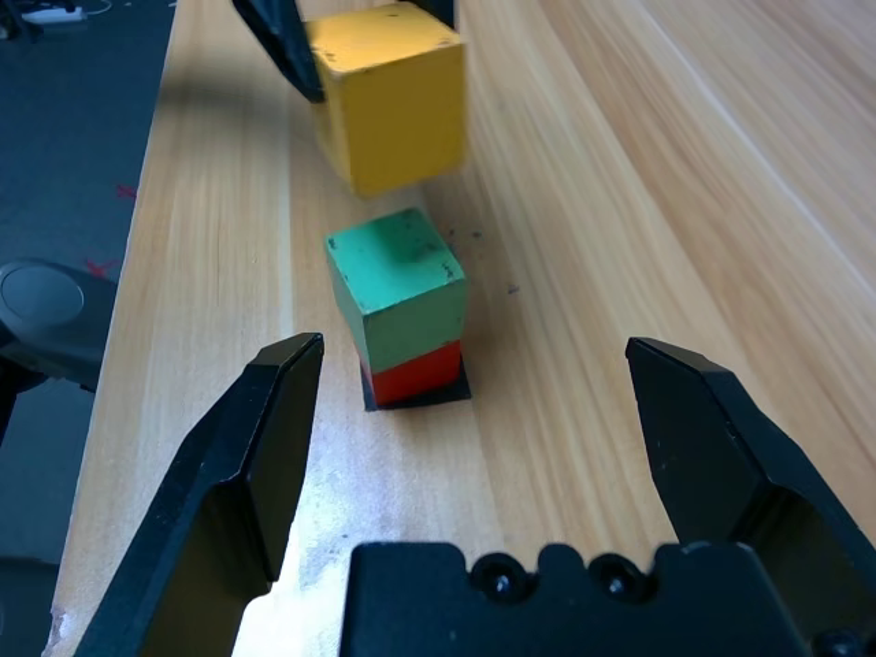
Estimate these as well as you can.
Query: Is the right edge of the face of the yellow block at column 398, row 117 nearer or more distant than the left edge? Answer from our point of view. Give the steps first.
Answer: Normal (right, down, forward): [0.36, 0.61, -0.71]
Result: More distant
